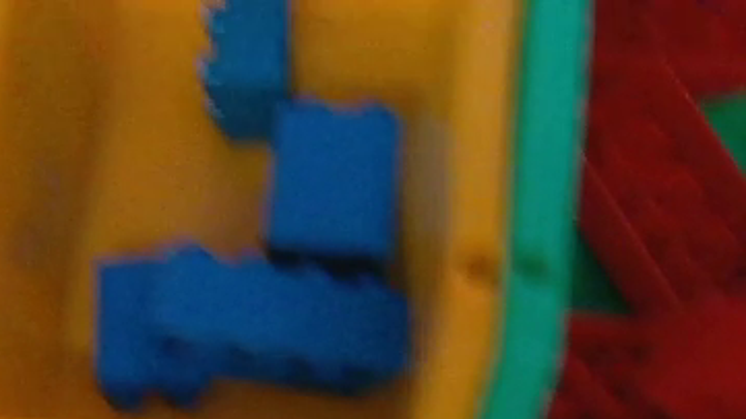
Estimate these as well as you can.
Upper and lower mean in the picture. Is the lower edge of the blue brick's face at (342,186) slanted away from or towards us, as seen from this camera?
towards us

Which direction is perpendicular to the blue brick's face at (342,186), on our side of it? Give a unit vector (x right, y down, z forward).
[0.03, -0.46, -0.89]

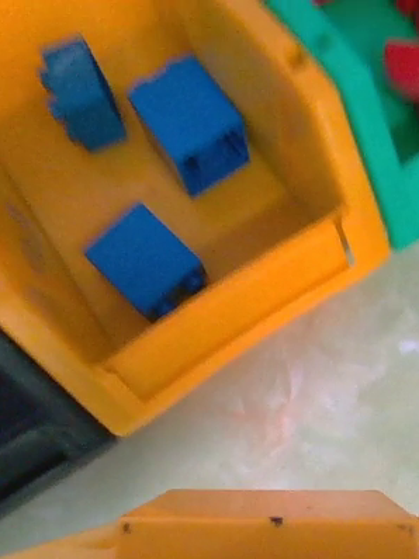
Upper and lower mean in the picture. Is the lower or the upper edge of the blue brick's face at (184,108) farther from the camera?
the upper edge

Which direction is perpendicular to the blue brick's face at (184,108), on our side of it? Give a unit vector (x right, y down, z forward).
[-0.21, -0.31, -0.93]

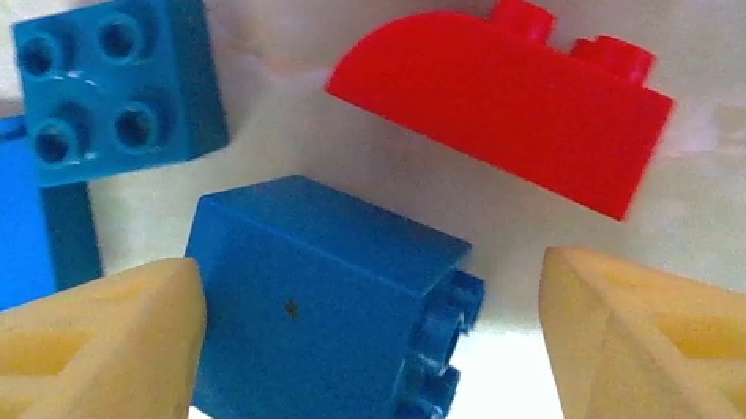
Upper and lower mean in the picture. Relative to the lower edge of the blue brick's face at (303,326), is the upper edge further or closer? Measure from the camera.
closer

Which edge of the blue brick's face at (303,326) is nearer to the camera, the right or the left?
the right edge

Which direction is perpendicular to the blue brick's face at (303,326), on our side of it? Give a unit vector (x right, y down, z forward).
[-0.30, 0.19, -0.94]

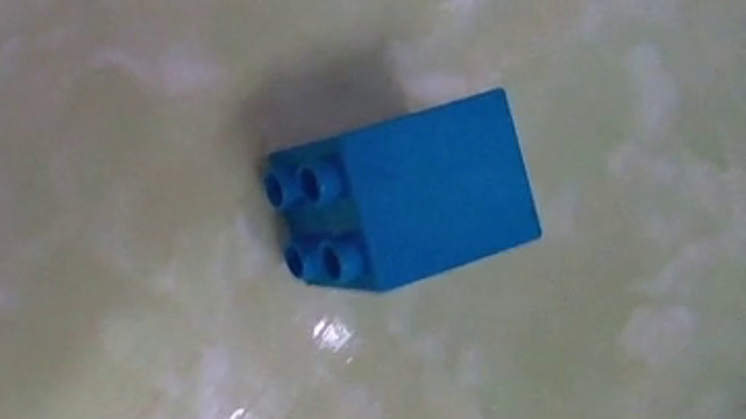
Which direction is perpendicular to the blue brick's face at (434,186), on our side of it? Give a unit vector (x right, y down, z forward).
[0.50, -0.04, -0.87]

